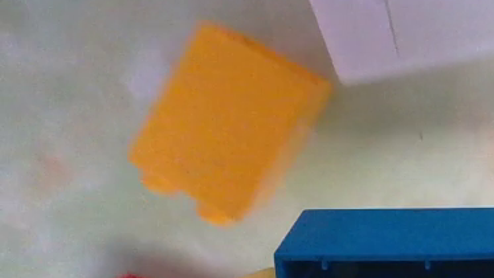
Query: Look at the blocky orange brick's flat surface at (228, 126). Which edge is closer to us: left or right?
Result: Right.
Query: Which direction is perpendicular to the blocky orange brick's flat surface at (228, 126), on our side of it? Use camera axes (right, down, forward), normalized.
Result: (-0.30, 0.09, -0.95)
